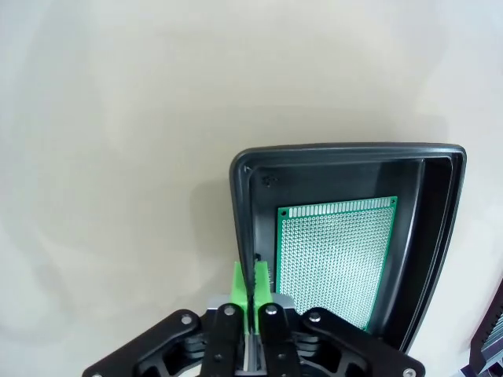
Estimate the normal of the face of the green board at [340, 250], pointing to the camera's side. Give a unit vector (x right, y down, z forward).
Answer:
[0.18, 0.32, -0.93]
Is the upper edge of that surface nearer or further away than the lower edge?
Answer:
nearer
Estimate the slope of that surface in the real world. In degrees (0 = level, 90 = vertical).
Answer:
2°
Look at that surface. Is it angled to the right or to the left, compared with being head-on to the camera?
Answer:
to the right
